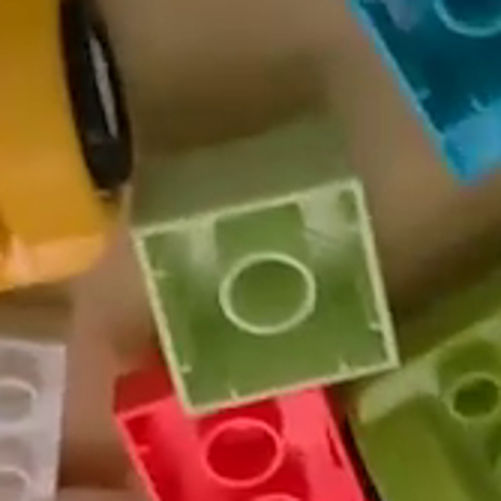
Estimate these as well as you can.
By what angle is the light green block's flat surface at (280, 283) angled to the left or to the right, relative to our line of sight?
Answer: to the right by 3 deg
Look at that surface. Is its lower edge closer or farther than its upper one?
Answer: farther
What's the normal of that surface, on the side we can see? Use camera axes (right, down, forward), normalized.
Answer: x=0.03, y=0.37, z=-0.93
